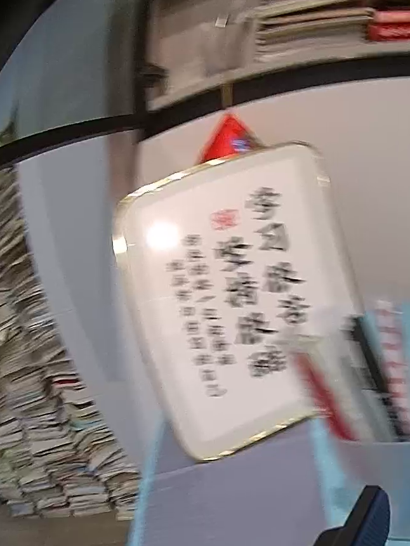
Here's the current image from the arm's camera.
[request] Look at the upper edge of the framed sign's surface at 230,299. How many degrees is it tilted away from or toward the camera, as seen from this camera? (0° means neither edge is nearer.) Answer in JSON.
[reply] {"direction": "away", "degrees": 5}
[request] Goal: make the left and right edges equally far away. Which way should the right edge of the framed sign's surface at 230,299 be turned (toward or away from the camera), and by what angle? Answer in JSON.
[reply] {"turn": "away", "degrees": 3}
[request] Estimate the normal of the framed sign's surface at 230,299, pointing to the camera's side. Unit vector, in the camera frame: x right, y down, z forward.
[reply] (-0.12, -0.16, -0.98)
